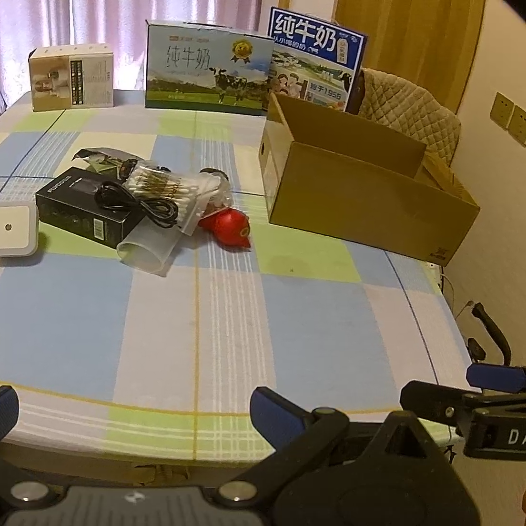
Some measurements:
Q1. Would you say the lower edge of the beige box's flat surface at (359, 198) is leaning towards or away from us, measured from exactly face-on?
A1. away

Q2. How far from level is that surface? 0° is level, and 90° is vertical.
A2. 89 deg

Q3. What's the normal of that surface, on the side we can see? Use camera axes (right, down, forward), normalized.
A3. x=0.05, y=0.70, z=-0.71

